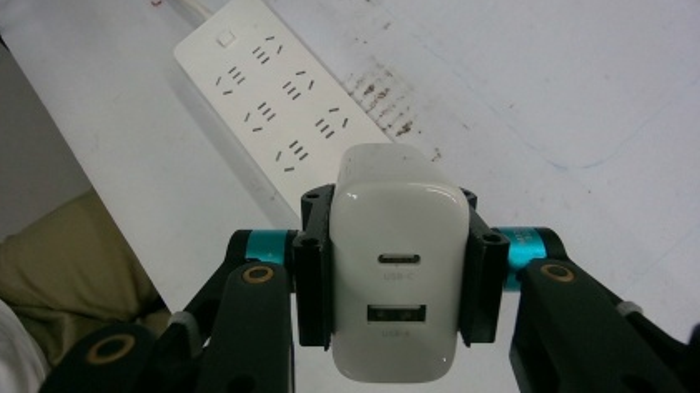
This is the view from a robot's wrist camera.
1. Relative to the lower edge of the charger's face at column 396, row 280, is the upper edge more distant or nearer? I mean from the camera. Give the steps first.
Normal (right, down, forward): x=-0.02, y=0.28, z=-0.96
Result: Nearer.
